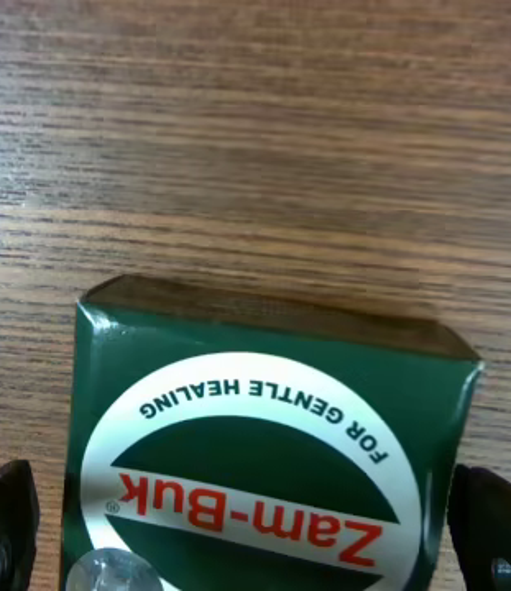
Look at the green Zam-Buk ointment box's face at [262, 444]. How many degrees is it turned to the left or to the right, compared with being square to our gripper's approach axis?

Left by 4°.

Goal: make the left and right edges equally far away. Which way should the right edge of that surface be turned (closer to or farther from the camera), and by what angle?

Turn it farther from the camera by 4°.

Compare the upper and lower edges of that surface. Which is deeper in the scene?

Lower.

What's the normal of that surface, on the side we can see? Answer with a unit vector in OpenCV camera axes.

x=-0.08, y=0.14, z=-0.99

